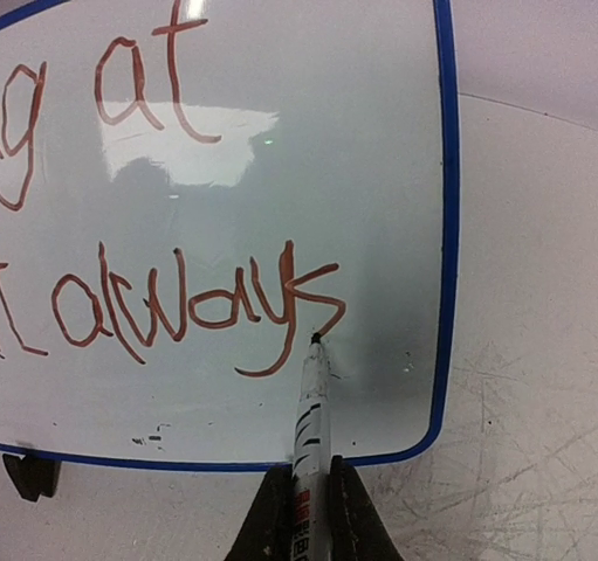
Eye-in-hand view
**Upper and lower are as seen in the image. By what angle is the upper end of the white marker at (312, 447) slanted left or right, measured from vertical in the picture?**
right by 3 degrees

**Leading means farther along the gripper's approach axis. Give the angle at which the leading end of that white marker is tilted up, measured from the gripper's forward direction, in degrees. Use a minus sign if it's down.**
-6

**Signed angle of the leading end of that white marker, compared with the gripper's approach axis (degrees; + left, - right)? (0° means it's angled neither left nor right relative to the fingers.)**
-2

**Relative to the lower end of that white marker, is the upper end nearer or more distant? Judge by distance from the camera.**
more distant

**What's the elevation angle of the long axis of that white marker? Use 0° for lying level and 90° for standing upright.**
34 degrees

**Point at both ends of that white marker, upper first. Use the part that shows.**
(317, 333) and (307, 560)

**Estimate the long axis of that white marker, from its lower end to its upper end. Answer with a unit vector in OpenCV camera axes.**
x=0.06, y=-0.34, z=0.94

